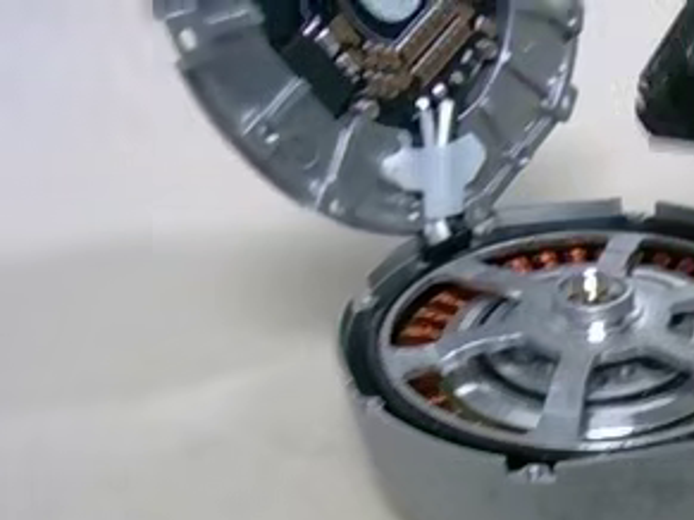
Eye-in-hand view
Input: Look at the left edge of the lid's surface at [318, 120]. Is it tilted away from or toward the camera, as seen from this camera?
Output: Toward.
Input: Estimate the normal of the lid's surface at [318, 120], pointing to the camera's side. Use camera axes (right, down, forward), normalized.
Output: x=0.56, y=-0.05, z=-0.83
